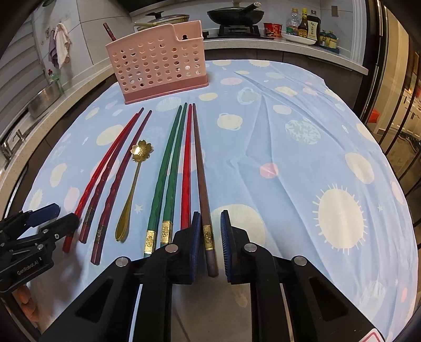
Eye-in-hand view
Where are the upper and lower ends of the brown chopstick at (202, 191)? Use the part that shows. (194, 104) and (213, 277)
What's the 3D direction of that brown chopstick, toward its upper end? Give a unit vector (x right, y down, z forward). x=-0.12, y=-0.76, z=0.63
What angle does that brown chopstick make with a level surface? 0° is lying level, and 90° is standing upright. 0 deg
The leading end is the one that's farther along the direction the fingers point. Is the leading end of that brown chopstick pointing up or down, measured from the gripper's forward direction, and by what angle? Up by 38 deg
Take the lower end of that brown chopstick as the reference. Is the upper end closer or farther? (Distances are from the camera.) Farther
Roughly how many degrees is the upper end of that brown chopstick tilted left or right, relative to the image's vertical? Left by 7 deg
